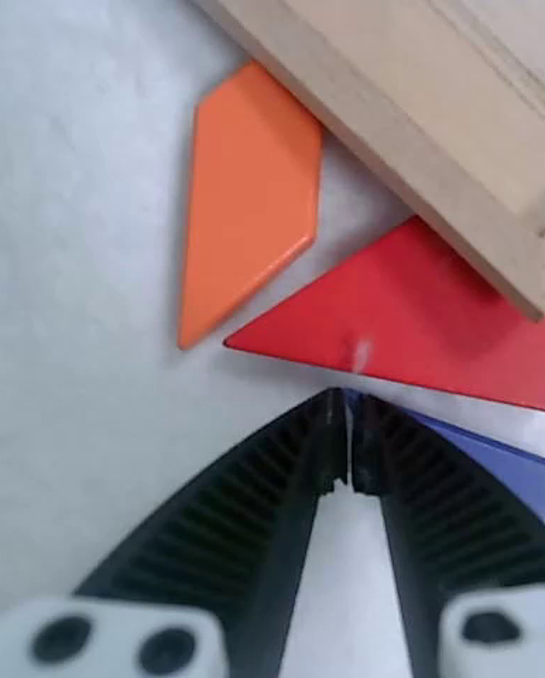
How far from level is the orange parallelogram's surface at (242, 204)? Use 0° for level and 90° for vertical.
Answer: 1 deg
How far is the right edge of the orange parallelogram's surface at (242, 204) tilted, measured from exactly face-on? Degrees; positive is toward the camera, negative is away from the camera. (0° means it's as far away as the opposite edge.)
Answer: 8
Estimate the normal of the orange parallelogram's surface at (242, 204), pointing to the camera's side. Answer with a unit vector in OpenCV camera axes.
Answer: x=-0.10, y=-0.03, z=-0.99
